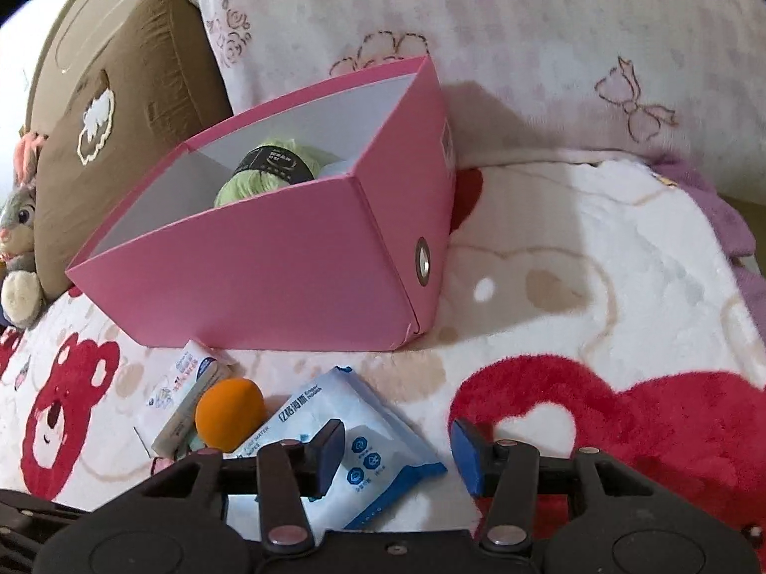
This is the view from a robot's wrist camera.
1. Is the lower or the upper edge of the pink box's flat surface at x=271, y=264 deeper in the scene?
Lower
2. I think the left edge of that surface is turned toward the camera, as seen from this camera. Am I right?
No
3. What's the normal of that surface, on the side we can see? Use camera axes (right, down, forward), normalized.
(-0.22, 0.73, -0.64)
